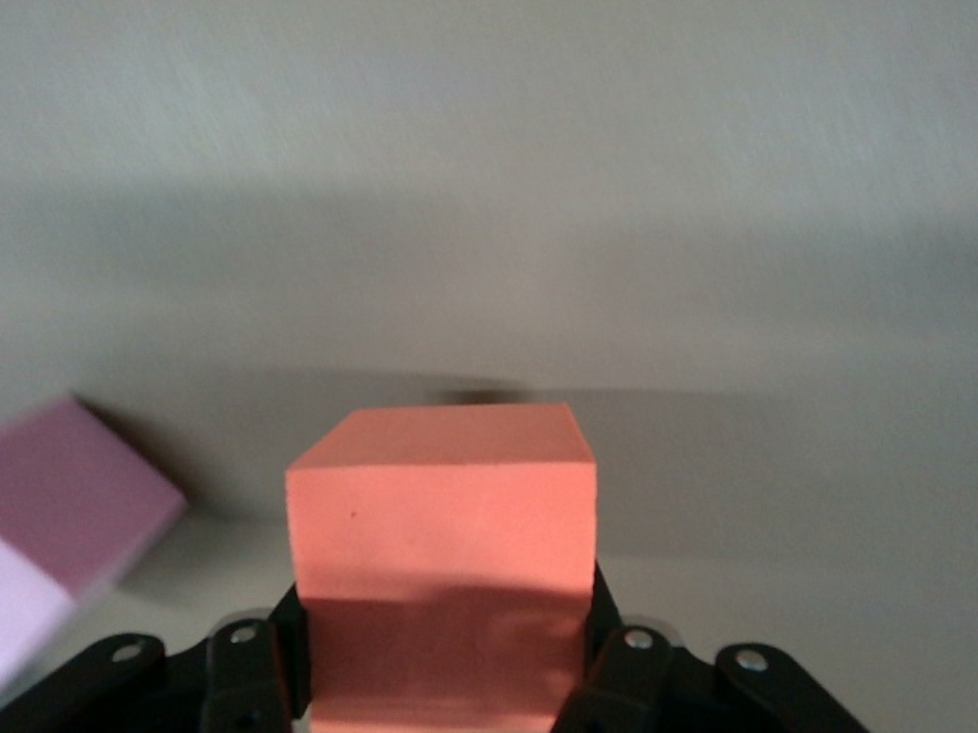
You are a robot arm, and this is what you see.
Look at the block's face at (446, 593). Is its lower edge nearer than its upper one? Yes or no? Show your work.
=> Normal (right, down, forward): x=-0.01, y=0.16, z=-0.99
Result: No
